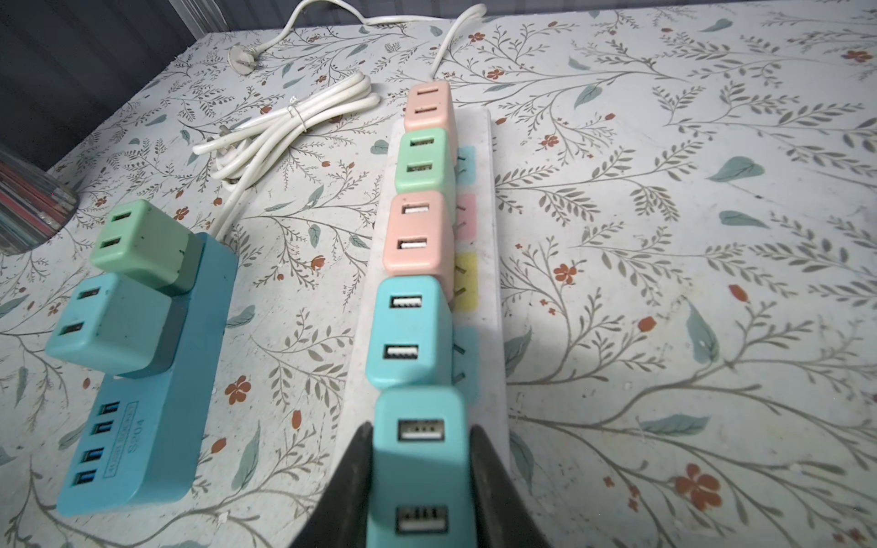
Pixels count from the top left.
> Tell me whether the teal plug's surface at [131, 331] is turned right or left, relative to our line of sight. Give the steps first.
Normal (right, down, forward): (0.98, -0.21, -0.07)
Result: right
